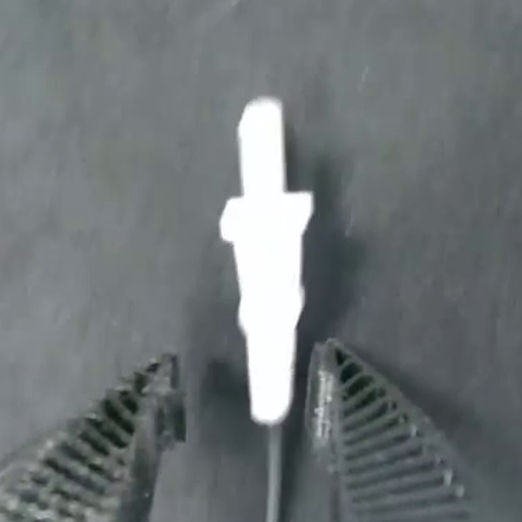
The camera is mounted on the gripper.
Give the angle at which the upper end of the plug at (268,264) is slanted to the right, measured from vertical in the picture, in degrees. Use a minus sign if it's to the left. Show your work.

Ends: upper (259,98); lower (276,426)
Result: -3

